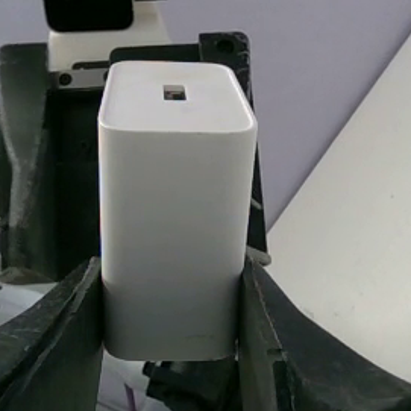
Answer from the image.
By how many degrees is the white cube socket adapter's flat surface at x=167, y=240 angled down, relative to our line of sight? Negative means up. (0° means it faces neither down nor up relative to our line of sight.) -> 29
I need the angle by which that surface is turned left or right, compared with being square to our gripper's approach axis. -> Right by 3 degrees
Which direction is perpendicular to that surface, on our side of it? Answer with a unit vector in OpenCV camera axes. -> x=0.05, y=0.44, z=-0.90
